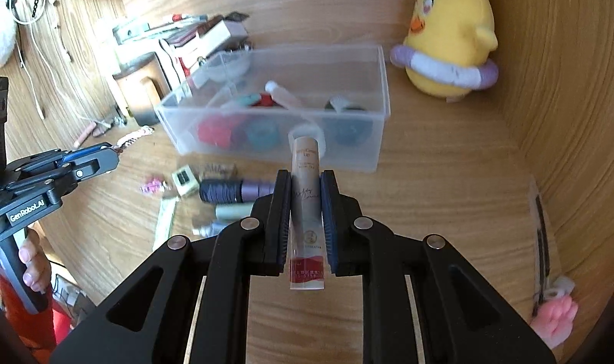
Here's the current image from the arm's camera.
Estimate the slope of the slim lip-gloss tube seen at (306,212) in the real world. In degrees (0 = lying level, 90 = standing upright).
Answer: 12 degrees
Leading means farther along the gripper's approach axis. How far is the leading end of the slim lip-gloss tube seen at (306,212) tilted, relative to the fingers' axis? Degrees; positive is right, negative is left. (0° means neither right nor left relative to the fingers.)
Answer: -1
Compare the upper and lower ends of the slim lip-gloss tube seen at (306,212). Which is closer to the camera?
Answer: the lower end
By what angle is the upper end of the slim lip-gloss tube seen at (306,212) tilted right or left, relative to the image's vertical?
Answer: left by 2 degrees
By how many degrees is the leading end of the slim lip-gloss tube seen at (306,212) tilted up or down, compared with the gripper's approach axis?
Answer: up by 34 degrees
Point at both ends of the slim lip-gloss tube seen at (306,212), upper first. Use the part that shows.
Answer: (304,134) and (308,290)
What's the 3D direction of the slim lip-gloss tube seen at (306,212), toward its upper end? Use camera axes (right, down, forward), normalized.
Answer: [-0.03, -0.90, 0.44]
